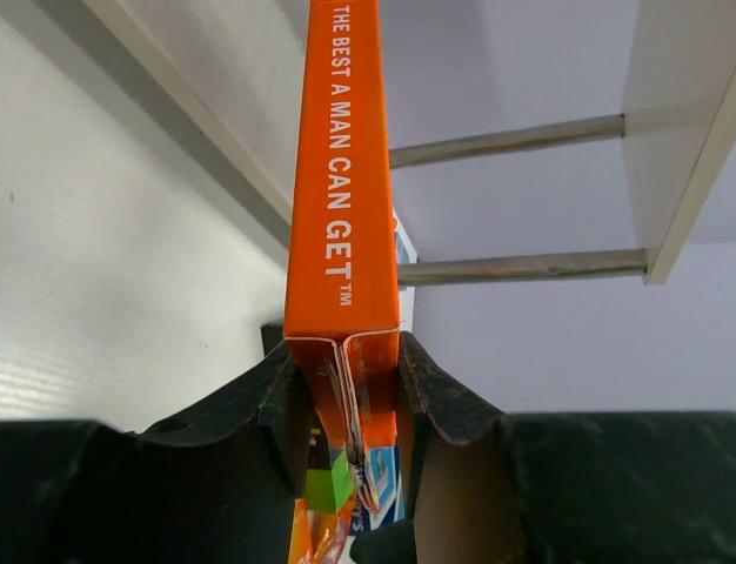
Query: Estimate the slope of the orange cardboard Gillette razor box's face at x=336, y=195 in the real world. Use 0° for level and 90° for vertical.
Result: 74 deg
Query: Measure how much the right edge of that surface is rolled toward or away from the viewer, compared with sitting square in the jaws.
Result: 2 deg toward the viewer
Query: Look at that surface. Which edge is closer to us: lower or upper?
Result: the lower edge
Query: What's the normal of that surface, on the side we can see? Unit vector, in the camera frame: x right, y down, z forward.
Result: (-0.05, -0.51, -0.86)
